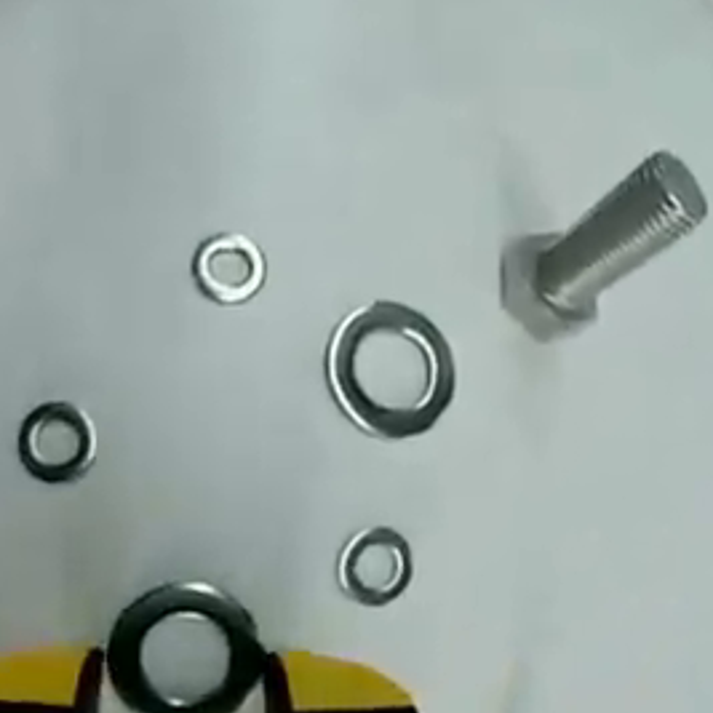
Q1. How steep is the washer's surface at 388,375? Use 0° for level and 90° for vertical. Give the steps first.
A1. Normal (right, down, forward): x=0.31, y=-0.30, z=-0.90
Up: x=0.30, y=-0.30, z=-0.90
Result: 1 deg

